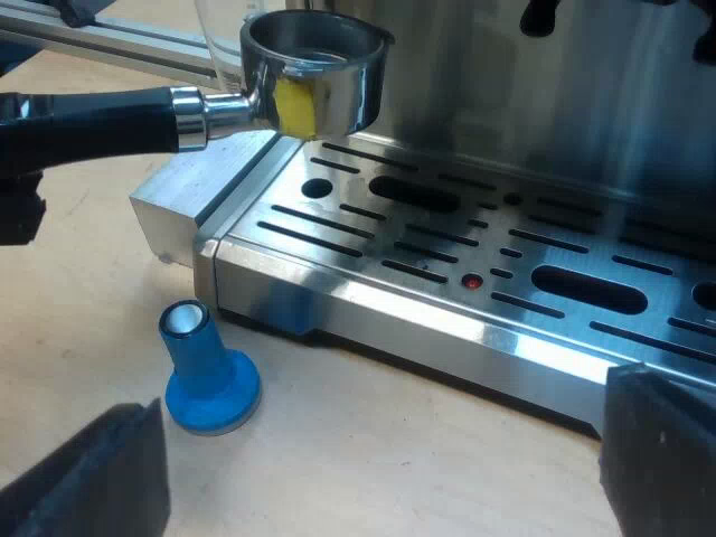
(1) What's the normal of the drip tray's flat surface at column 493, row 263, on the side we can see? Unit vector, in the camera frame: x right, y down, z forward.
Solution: [-0.08, -0.67, -0.73]
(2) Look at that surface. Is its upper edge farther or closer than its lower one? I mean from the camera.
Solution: farther
